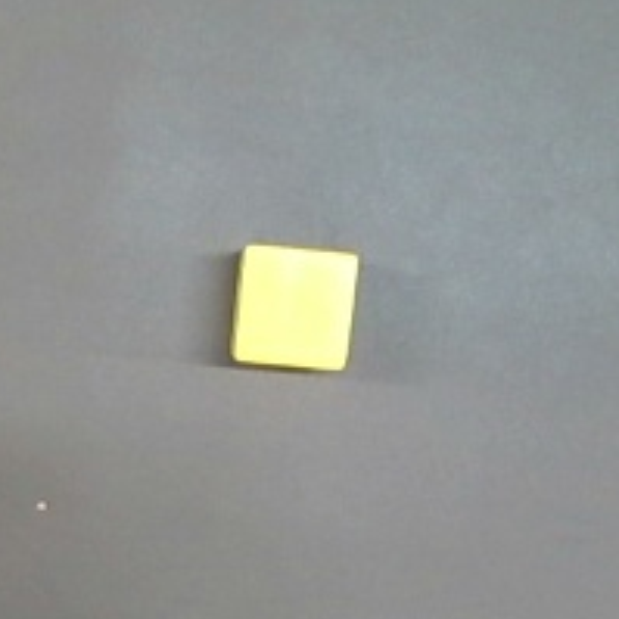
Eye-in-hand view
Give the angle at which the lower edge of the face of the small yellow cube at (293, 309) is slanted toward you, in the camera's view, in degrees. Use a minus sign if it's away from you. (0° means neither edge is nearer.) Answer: -2
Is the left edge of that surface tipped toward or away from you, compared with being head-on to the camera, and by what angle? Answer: 3° toward
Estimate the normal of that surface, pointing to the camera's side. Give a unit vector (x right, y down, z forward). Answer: [0.06, 0.03, -1.00]
